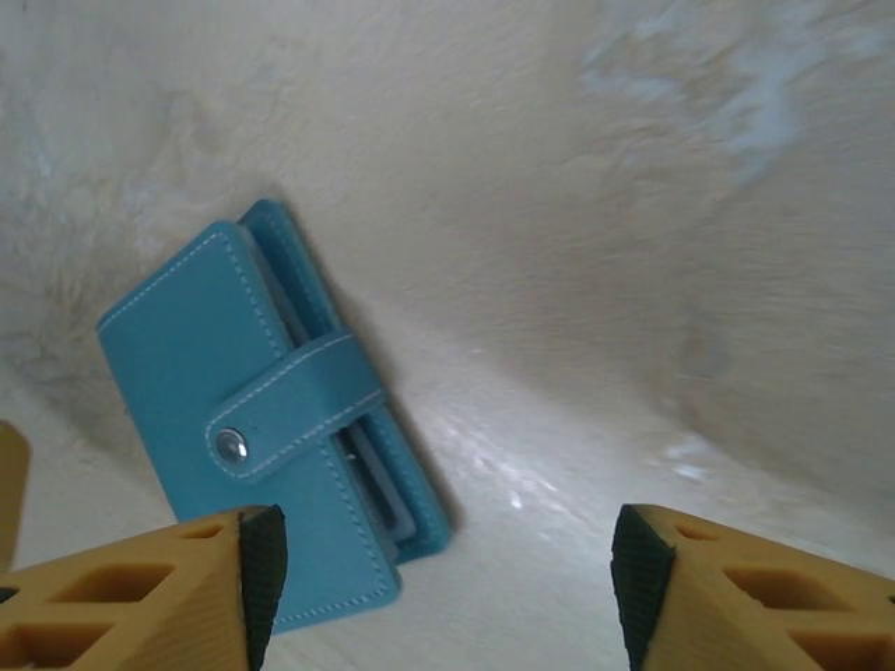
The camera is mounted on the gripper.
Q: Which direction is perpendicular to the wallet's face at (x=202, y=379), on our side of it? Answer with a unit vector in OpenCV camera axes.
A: x=-0.42, y=0.16, z=-0.89
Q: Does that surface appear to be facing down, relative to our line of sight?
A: Yes.
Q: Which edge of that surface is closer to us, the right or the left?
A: The right edge.
